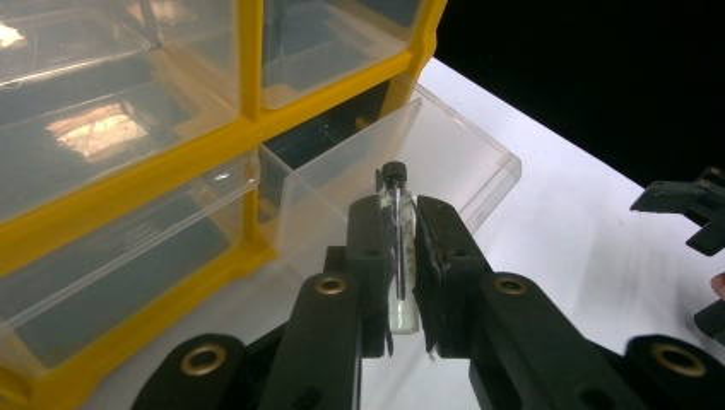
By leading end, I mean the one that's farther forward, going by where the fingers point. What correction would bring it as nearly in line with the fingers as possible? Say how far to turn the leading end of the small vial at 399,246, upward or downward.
Turn it 47 degrees down
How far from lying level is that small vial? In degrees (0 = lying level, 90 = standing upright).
13 degrees
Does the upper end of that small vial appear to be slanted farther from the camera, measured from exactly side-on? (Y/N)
Y
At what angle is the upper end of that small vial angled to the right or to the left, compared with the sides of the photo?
4 degrees left
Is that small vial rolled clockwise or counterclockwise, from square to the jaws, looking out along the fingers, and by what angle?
2 degrees CCW
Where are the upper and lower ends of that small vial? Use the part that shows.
393,162 and 405,334
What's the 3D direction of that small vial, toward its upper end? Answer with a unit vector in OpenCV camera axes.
[-0.03, -0.91, 0.42]
